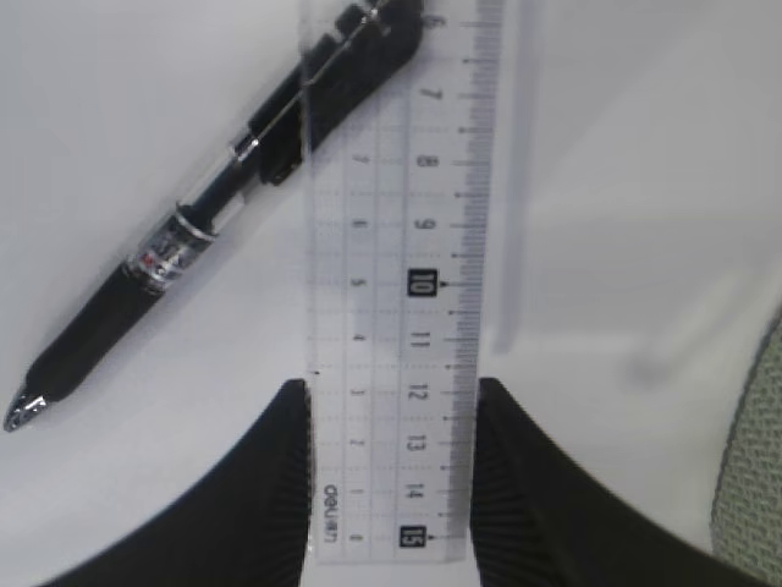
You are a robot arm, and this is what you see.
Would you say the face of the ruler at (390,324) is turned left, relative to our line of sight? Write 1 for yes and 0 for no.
0
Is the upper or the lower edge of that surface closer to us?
upper
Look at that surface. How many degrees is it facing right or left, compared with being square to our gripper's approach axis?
9° right
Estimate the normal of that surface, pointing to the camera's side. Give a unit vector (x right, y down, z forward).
x=0.18, y=0.30, z=-0.94
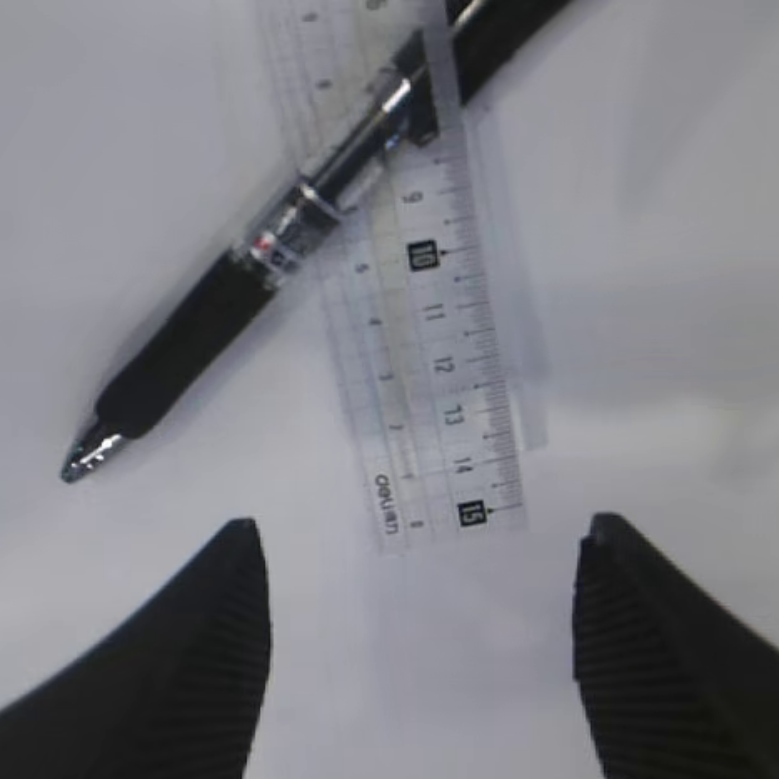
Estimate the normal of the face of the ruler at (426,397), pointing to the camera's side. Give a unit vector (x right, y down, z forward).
x=-0.04, y=0.20, z=-0.98
